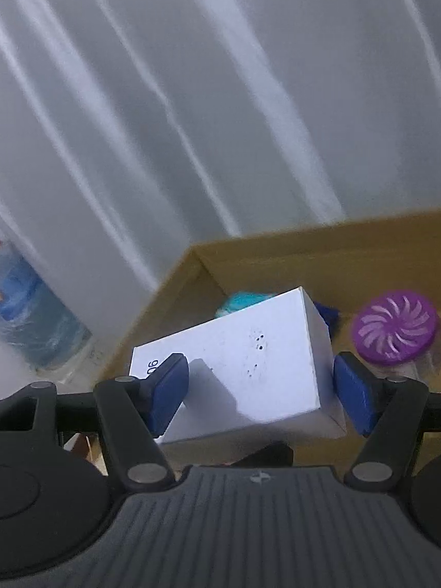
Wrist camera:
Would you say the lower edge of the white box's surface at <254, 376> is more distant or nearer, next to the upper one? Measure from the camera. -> nearer
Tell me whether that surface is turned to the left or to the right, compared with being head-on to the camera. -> left
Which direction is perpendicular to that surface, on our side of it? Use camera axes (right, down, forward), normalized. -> (-0.56, -0.48, -0.67)
